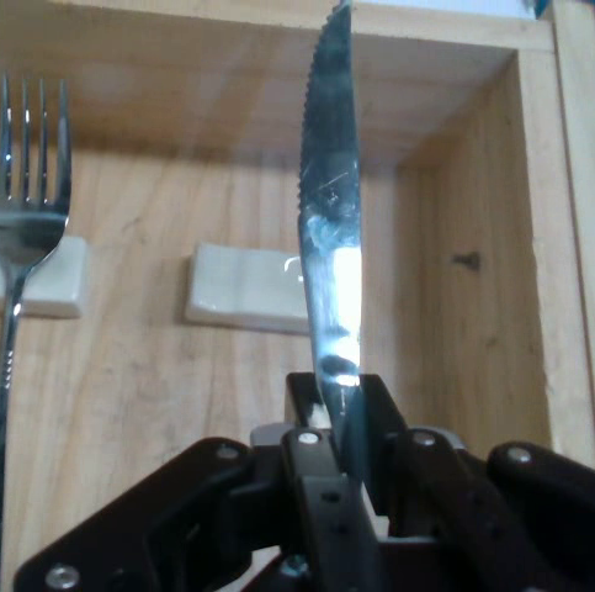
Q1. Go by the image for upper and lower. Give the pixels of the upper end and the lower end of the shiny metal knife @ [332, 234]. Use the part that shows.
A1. [325, 2] and [340, 455]

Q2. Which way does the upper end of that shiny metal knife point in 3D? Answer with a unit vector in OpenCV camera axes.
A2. (-0.02, -0.99, 0.15)

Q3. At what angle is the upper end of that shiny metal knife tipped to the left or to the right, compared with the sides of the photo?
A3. left by 2°

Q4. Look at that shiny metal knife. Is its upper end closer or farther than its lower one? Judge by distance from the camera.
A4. farther

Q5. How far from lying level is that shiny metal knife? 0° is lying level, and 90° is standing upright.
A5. 13°

